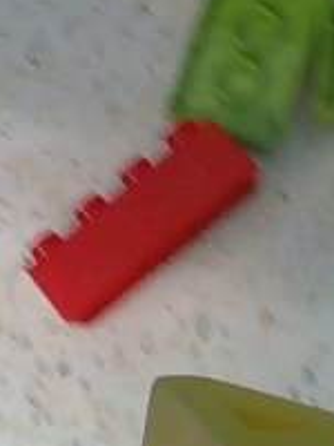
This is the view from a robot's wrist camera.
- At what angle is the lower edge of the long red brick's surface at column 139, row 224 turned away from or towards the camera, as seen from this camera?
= towards by 7 deg
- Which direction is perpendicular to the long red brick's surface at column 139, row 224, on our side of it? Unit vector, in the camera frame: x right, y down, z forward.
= [-0.09, -0.12, -0.99]
